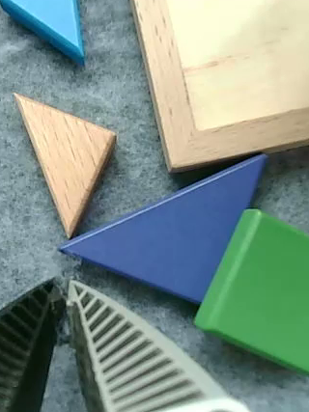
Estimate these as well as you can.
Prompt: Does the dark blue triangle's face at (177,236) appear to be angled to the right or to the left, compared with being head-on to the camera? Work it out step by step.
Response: Normal (right, down, forward): (0.09, -0.12, -0.99)
Result: right

